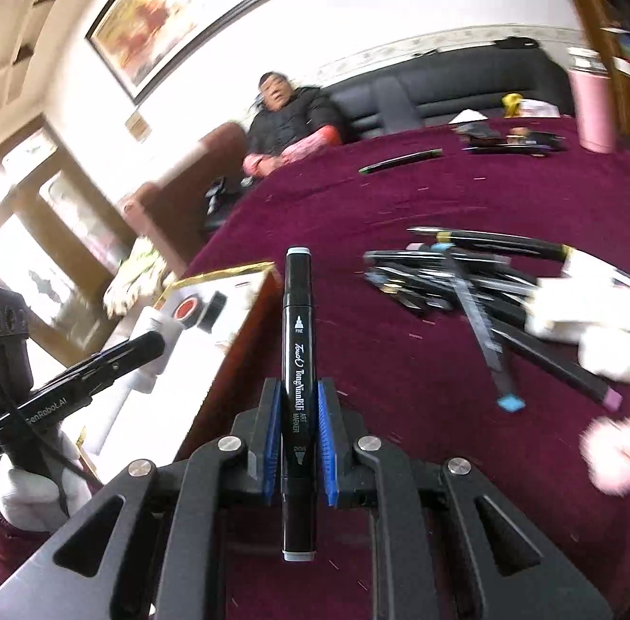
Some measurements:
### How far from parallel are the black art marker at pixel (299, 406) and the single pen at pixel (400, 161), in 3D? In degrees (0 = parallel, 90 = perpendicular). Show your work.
Ends: lower (299, 561); upper (299, 247)
Axis, upper to lower (right, down, forward): (0.03, 0.91, -0.42)
Other ends: right (442, 151); left (359, 172)
Other axis, left to right: (0.87, -0.12, -0.48)
Result: 83°

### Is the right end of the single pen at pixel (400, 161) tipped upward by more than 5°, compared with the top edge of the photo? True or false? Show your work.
Ends: right (442, 151); left (359, 172)
Result: true

